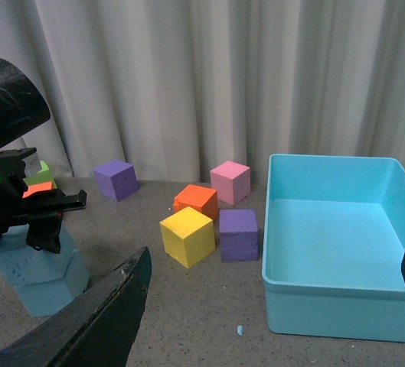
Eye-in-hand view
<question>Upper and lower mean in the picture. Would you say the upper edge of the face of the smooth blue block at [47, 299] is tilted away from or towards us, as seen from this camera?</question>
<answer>Towards.</answer>
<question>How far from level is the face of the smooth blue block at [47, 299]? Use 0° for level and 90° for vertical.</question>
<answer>87 degrees.</answer>
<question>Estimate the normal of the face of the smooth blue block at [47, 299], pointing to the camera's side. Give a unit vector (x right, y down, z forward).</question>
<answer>(0.07, 0.53, -0.85)</answer>
